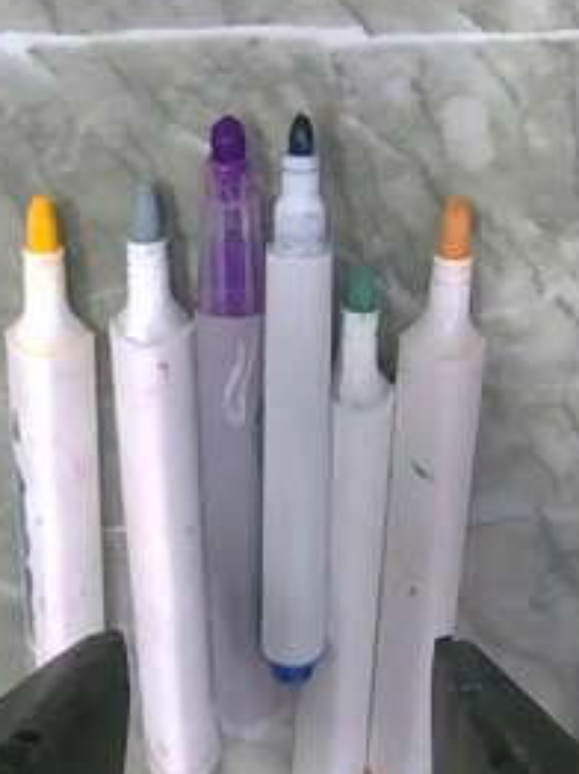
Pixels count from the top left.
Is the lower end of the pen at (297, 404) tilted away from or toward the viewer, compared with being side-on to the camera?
Away.
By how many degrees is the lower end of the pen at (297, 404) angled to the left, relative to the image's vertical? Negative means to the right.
0
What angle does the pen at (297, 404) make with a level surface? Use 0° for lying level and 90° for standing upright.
2 degrees.
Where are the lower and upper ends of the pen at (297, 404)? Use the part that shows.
(296, 683) and (299, 113)
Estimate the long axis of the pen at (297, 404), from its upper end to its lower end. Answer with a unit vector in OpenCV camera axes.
(0.00, 0.91, 0.42)
